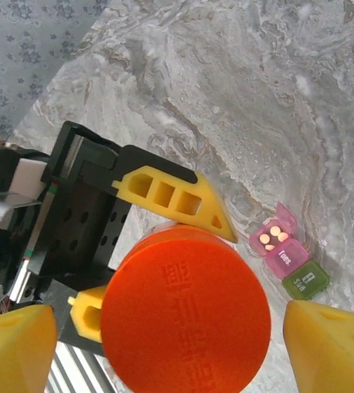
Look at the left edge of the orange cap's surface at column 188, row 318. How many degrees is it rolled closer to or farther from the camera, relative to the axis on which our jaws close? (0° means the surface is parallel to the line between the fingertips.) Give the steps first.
Normal (right, down, forward): [0.02, -0.05, -1.00]
Line between the fingertips: [1.00, -0.02, 0.03]
Result: 0 degrees.

